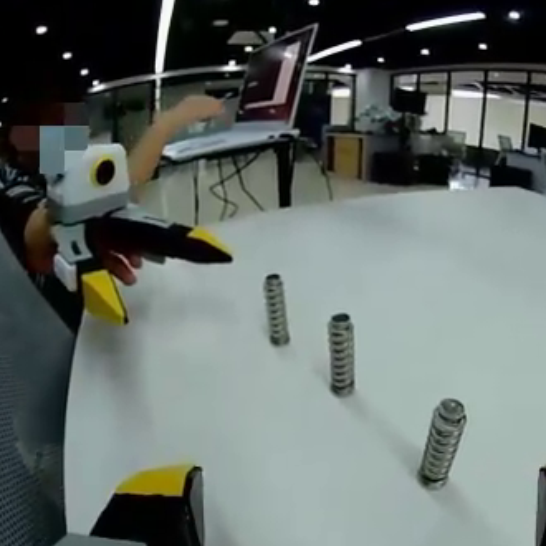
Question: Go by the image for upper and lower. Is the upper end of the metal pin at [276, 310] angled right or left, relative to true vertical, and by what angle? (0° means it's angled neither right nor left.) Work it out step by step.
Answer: Ends: upper [272, 275]; lower [280, 345]
Axis, lower to upper (right, down, forward): [-0.09, -0.94, -0.33]
Up: [-0.10, -0.91, -0.40]
Result: right by 1°

